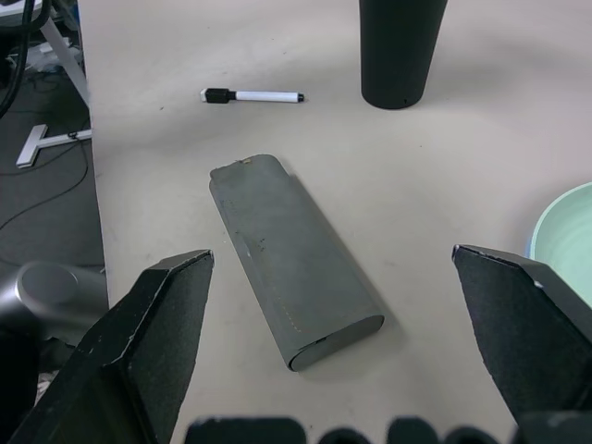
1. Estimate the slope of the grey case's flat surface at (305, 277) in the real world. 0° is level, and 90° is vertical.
5 deg
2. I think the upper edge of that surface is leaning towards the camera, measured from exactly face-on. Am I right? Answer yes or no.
no
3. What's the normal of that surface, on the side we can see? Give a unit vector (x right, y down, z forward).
[-0.09, -0.67, -0.74]
